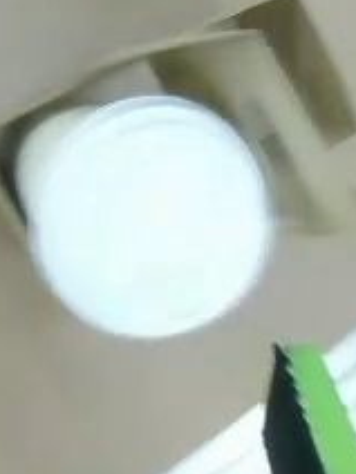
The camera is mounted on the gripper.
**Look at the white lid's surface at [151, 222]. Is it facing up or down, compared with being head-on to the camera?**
down

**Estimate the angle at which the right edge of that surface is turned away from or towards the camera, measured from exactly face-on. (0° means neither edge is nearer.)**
13° away

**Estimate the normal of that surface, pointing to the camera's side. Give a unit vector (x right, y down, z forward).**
x=0.26, y=0.19, z=-0.95

